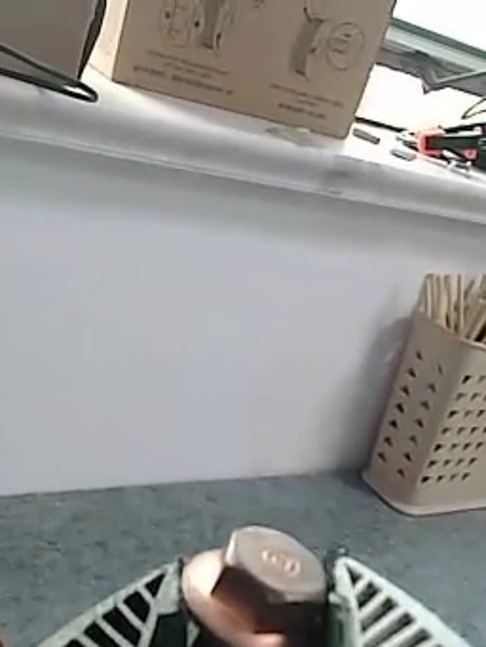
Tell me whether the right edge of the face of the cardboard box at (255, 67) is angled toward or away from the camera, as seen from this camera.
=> Away.
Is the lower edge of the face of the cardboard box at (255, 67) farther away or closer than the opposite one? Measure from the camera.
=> Farther away.
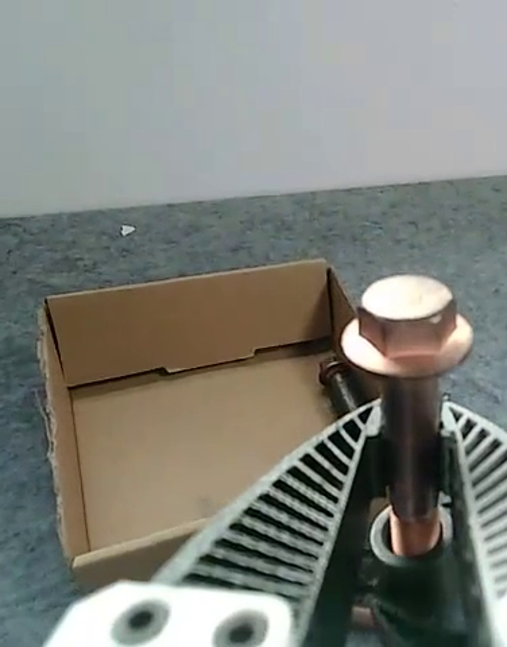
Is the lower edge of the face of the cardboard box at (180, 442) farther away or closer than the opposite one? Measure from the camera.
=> Closer.
